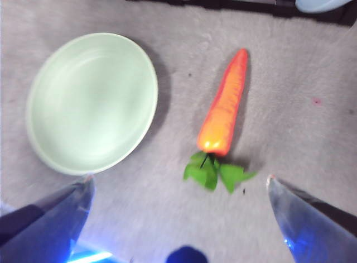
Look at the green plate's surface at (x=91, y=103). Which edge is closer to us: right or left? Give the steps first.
Normal (right, down, forward): (-0.26, -0.19, -0.95)
Result: Right
